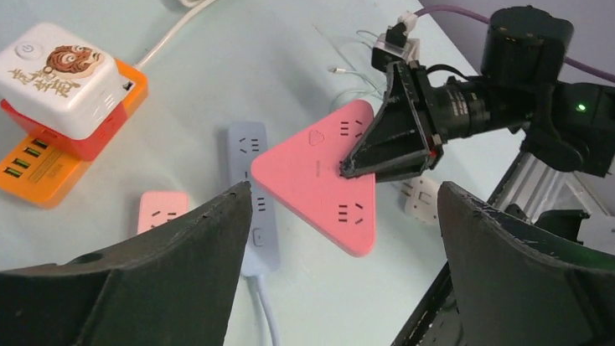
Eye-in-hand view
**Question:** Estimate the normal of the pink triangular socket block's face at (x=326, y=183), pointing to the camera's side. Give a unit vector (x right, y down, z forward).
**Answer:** [-0.10, -0.32, -0.94]

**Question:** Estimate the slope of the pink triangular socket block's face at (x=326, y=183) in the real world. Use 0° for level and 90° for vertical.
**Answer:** 26°.

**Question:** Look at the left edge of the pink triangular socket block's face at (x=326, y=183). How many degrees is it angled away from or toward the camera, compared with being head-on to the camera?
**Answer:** Away by 3°.

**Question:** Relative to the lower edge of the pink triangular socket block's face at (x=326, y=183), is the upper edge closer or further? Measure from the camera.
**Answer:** Further.

